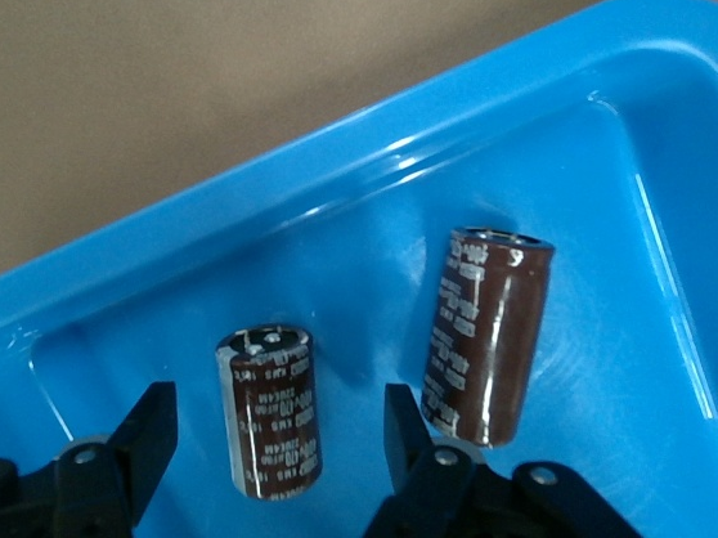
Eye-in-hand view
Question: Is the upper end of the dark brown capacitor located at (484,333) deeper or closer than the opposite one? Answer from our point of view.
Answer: Closer.

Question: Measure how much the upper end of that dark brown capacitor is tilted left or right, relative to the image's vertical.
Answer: 9° right.

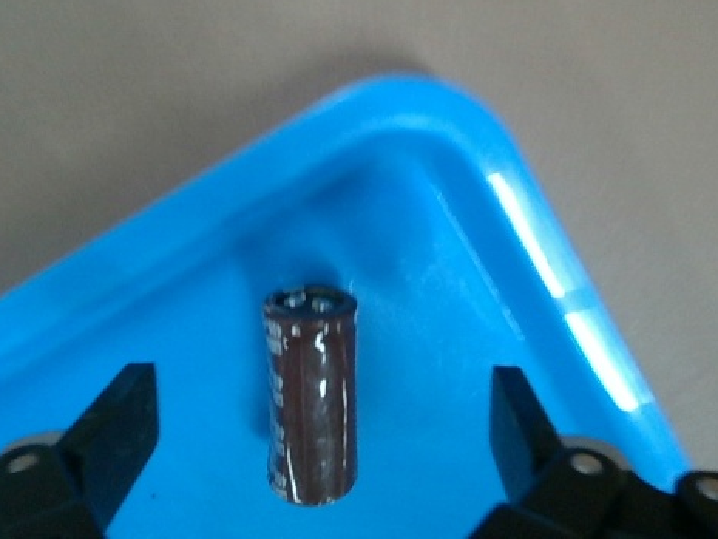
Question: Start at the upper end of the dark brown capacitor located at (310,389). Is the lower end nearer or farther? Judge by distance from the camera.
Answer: Farther.

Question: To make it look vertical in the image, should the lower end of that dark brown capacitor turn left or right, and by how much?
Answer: Turn it 3° left.

